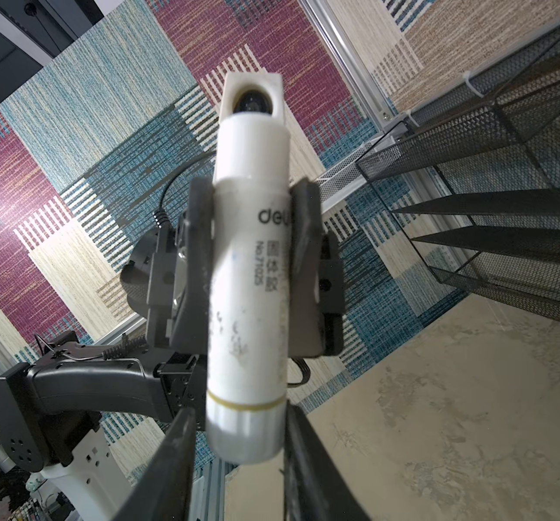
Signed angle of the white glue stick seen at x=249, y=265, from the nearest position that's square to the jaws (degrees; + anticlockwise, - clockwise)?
-1
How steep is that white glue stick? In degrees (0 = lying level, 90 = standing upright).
53°
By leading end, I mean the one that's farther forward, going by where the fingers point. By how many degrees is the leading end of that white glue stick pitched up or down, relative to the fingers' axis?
up by 64°
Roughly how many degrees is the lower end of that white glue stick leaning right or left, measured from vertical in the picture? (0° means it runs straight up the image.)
left by 1°
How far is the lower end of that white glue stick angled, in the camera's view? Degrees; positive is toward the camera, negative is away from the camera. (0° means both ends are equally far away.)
-3
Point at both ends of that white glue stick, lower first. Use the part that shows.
x=247, y=464 and x=252, y=72
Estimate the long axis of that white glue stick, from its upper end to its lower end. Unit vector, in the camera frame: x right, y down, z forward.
(-0.02, 1.00, 0.02)
